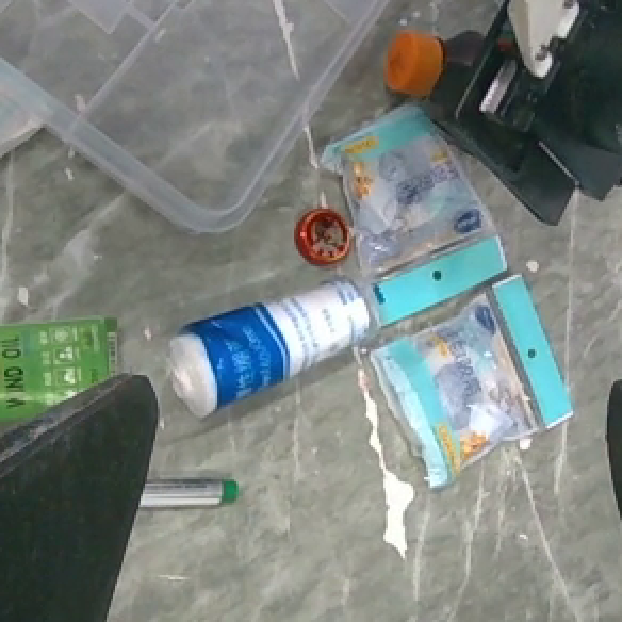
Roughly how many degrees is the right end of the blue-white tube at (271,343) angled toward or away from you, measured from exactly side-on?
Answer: away from me by 25°
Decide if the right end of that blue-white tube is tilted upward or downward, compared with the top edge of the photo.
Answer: upward
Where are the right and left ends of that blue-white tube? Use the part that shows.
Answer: (368,308) and (171,380)
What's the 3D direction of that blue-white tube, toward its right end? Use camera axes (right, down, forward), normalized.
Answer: x=0.84, y=-0.30, z=0.46
